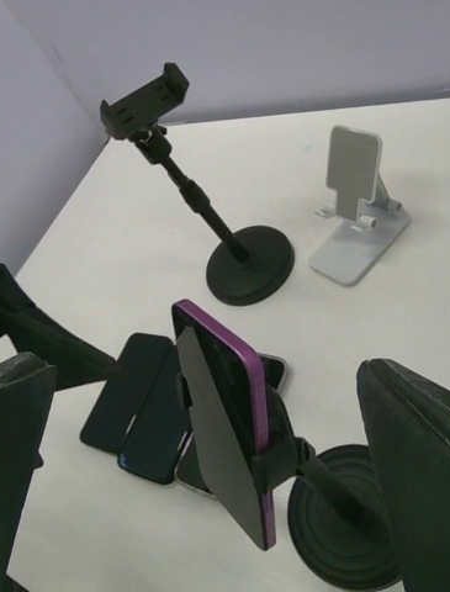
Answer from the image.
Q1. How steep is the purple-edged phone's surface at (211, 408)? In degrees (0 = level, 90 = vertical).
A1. 60 degrees

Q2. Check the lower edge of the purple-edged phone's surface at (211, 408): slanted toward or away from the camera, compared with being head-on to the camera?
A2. Away from the camera

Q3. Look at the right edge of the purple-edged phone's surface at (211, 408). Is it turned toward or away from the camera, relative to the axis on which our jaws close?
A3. Toward the camera

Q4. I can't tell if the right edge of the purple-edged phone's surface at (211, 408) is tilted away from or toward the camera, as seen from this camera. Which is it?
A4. Toward the camera

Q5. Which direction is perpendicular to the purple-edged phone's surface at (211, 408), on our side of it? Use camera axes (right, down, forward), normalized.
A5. (-0.84, 0.32, -0.44)

